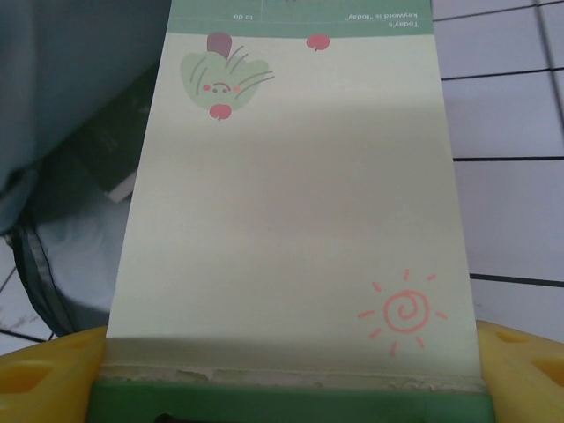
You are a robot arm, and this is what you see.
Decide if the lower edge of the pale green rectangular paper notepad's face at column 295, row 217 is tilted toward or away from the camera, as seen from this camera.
Toward.
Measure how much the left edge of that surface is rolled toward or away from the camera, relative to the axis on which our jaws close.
Away by 1°.
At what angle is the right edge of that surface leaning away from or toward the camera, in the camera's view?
Toward by 1°.
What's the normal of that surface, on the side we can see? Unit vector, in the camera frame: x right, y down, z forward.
x=-0.04, y=-0.39, z=-0.92
